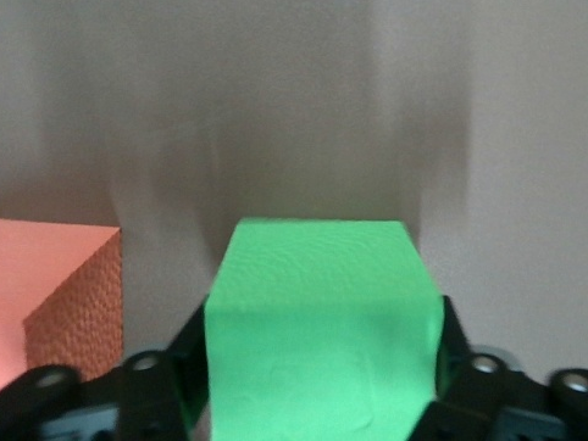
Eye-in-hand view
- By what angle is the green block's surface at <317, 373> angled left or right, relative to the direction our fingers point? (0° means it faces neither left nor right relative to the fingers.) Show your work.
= Normal (right, down, forward): (-0.02, 0.26, -0.97)
Fingers: (0.13, -0.22, 0.97)
Result: 6° right.
